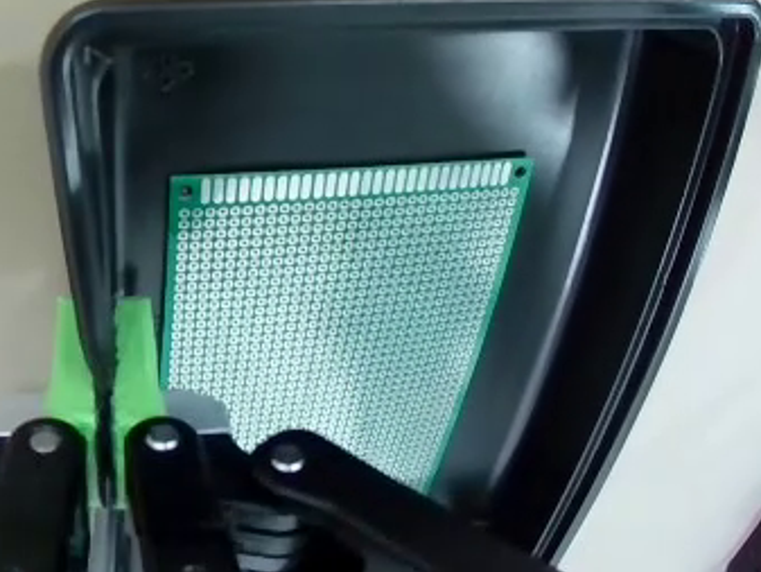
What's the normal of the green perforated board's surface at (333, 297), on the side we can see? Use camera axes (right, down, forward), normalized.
x=0.36, y=0.59, z=-0.73
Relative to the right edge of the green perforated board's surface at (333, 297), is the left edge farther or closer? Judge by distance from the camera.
closer
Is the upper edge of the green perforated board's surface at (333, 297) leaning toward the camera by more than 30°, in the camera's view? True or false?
true
